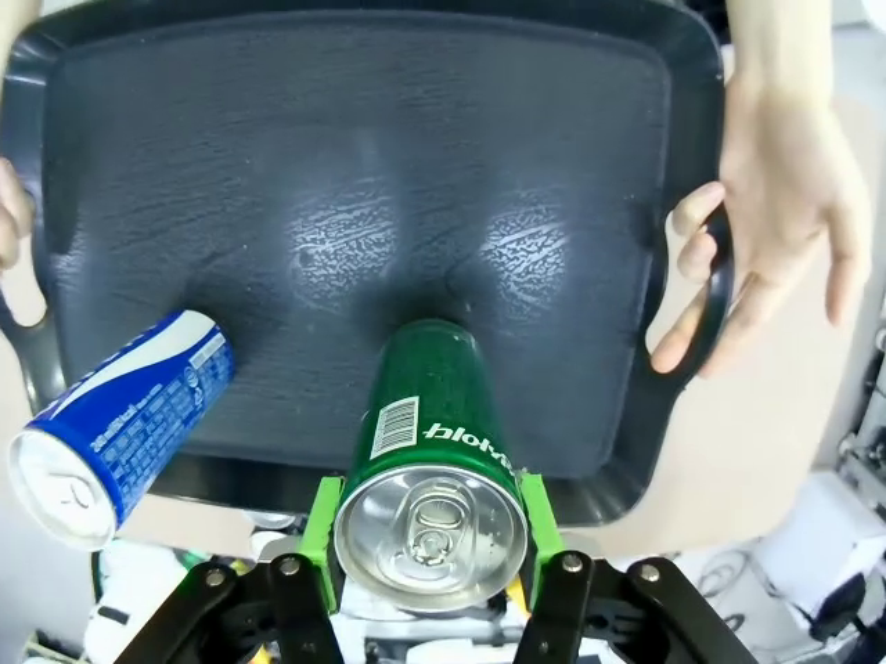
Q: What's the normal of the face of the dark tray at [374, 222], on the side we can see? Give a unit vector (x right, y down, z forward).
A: [0.04, 0.32, -0.95]
